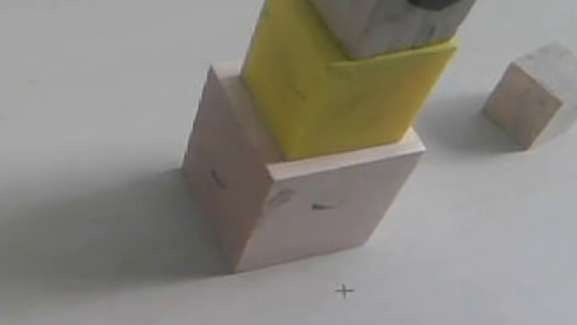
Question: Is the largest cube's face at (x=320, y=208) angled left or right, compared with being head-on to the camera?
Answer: right

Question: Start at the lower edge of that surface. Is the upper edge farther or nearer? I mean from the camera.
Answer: nearer

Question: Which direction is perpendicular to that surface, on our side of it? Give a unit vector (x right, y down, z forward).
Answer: x=0.41, y=0.74, z=-0.53

